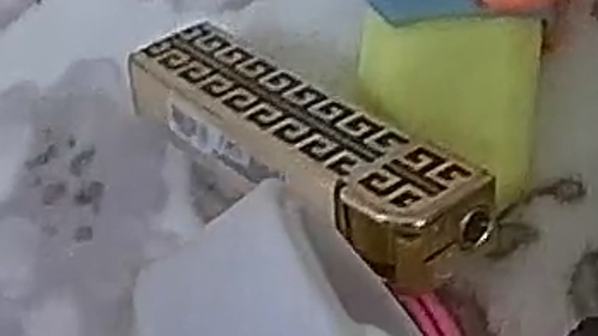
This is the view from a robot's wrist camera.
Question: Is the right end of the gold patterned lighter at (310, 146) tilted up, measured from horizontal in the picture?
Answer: nope

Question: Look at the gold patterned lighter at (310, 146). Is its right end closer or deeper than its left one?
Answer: closer

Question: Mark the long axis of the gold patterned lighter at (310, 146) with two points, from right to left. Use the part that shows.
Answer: (484, 247) and (137, 43)

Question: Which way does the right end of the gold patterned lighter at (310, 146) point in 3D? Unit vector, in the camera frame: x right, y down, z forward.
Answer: (0.64, 0.39, -0.66)

